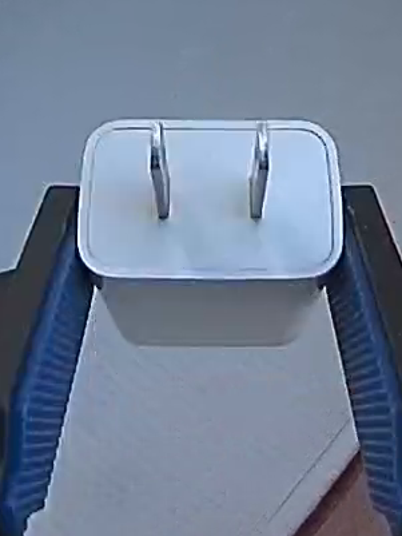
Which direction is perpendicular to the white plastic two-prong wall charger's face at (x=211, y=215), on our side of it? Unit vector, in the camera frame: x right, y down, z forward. x=-0.03, y=-0.26, z=-0.97
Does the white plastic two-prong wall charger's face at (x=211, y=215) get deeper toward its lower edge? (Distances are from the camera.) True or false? false
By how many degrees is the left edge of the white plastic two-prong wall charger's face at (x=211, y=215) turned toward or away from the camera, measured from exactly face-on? away by 1 deg
